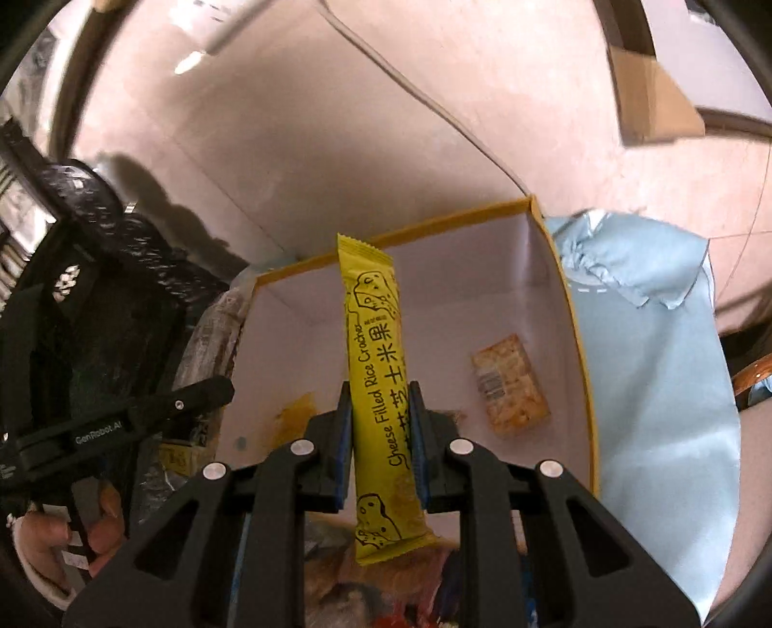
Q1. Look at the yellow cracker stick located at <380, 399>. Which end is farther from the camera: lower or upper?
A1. the upper end

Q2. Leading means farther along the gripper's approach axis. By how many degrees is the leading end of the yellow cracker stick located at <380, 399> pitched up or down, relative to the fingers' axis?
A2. 49 degrees up

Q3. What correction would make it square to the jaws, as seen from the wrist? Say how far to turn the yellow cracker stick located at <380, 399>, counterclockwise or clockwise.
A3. turn it 7 degrees clockwise

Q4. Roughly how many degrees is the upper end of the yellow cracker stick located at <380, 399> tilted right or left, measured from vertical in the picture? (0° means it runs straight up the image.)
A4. 5 degrees left

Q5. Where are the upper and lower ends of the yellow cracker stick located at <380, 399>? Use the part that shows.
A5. <365, 231> and <397, 564>

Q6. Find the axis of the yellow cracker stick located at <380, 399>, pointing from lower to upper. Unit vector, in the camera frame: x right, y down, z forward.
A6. (-0.10, -0.89, 0.45)

